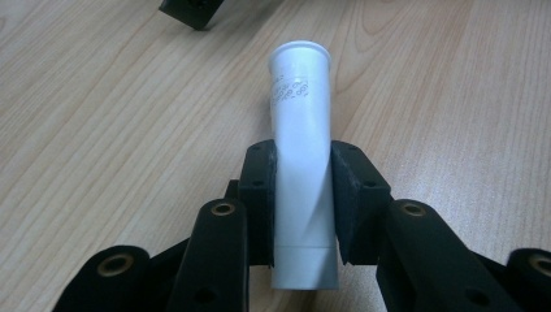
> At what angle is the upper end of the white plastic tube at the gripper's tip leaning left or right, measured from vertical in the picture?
Left by 1°
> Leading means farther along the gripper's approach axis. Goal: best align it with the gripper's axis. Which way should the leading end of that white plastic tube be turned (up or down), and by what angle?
Turn it down by 56°
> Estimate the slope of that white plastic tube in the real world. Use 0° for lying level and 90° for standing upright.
10°
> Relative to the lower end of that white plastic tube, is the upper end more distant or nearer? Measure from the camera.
More distant
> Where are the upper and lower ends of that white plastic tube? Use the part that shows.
(300, 41) and (303, 289)
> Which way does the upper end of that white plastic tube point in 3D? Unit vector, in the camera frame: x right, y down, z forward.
(0.01, -0.96, 0.27)
